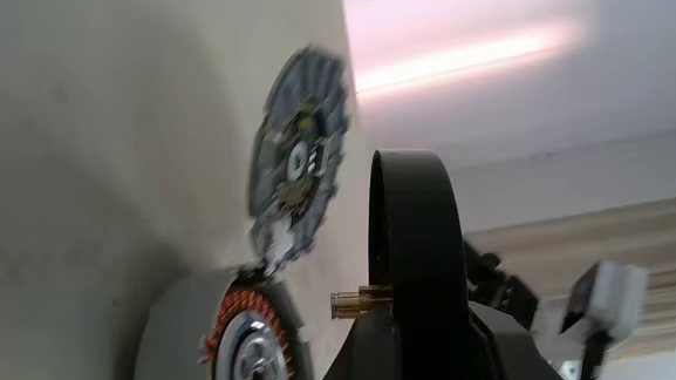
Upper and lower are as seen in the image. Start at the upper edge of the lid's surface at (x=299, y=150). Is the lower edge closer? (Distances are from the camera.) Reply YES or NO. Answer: NO
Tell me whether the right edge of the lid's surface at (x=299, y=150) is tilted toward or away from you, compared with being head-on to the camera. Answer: away
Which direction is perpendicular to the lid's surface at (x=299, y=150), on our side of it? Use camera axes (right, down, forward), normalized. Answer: [0.76, 0.26, -0.60]
